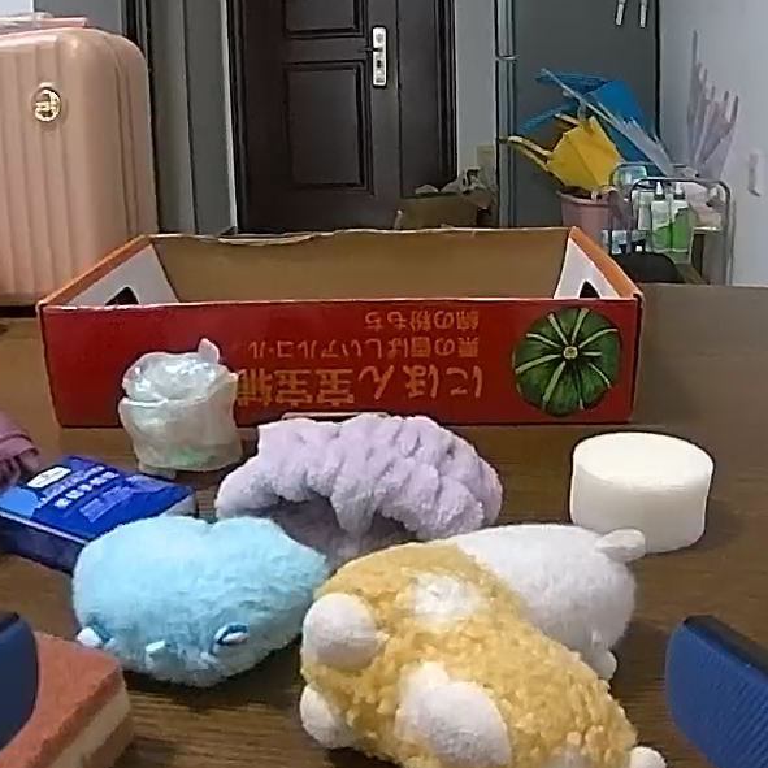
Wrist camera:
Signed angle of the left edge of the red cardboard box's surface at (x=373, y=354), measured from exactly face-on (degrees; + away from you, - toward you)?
2
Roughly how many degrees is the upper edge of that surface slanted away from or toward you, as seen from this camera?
20° toward me
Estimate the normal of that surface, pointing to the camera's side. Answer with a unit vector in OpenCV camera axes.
x=-0.03, y=0.37, z=-0.93
